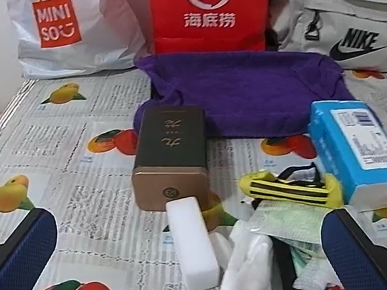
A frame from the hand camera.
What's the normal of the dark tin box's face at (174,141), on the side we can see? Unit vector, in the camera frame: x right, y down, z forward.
[0.00, -0.74, -0.67]
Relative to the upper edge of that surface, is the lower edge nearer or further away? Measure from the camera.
Nearer
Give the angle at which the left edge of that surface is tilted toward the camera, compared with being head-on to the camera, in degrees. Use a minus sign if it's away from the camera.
-3
